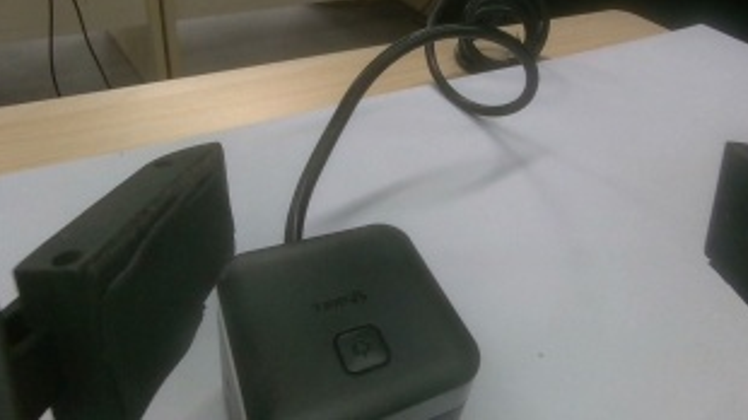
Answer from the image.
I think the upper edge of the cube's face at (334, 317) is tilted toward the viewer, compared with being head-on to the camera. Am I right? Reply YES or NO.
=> NO
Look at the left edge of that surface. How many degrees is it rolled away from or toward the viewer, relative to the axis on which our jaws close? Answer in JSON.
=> {"direction": "toward", "degrees": 8}
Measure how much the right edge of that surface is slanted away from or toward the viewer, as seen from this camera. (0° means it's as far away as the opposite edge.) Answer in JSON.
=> {"direction": "away", "degrees": 3}
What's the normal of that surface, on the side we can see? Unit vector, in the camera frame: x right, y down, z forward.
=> x=0.10, y=-0.73, z=-0.67
